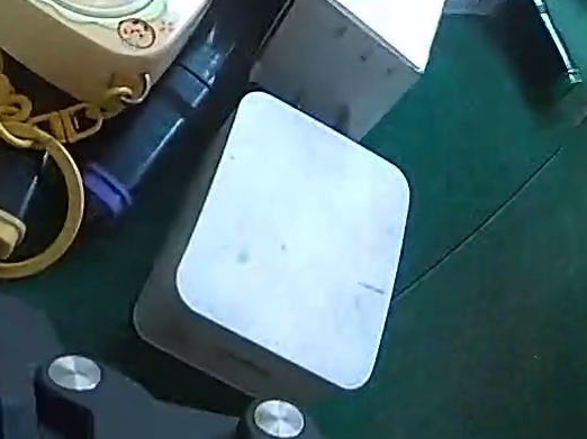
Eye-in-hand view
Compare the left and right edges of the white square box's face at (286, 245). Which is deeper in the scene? the right edge
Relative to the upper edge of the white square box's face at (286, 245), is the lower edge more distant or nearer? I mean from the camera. nearer
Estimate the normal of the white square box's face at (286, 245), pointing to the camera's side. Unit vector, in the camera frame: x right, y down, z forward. (0.49, -0.38, -0.78)
